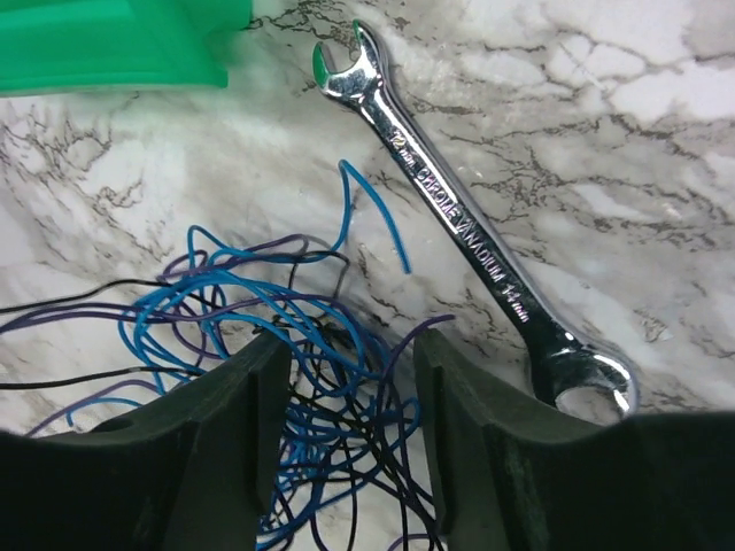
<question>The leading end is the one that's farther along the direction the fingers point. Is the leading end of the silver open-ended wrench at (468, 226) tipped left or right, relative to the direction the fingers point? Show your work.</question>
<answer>Ends: upper (330, 32); lower (607, 426)
Axis, lower to upper (right, down, forward): x=-0.55, y=-0.83, z=0.10
Fingers: x=0.00, y=-0.76, z=0.65
Result: Left</answer>
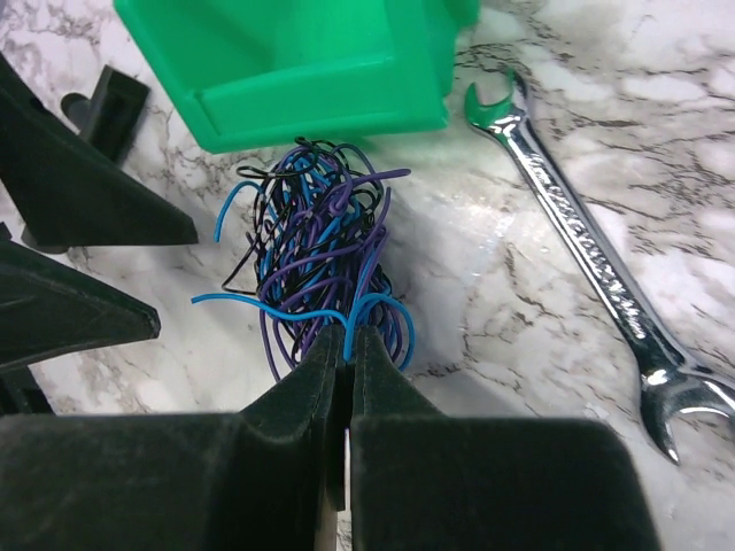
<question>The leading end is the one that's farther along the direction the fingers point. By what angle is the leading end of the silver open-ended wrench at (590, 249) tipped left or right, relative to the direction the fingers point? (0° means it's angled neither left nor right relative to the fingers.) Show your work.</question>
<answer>Ends: upper (479, 78); lower (720, 450)
Axis, lower to upper (right, down, forward): x=-0.38, y=-0.86, z=0.34
Fingers: x=0.00, y=-0.76, z=0.65
Result: 23 degrees left</answer>
